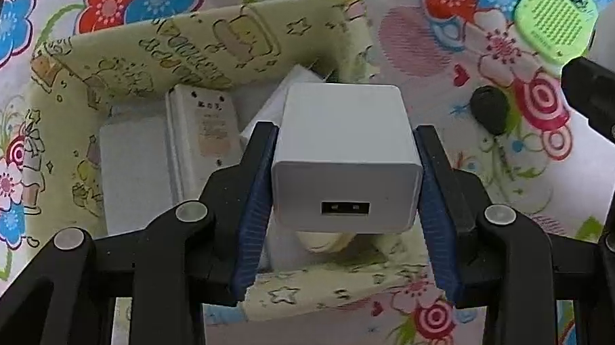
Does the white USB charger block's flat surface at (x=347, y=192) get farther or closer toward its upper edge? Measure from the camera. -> Closer.
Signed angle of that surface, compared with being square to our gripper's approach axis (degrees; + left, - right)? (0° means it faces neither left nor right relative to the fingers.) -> 0
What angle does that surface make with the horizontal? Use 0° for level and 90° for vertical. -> 45°.
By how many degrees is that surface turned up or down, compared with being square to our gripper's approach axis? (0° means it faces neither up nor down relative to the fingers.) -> 0°.
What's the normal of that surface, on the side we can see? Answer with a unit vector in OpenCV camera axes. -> (-0.06, 0.58, -0.81)
